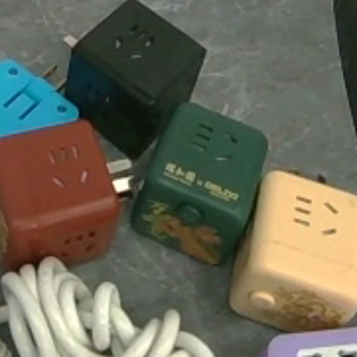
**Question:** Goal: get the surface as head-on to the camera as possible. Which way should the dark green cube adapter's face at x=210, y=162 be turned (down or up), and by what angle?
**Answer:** Turn it 31 degrees down

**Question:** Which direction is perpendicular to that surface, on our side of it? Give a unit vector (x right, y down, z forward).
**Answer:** [0.20, -0.48, -0.86]

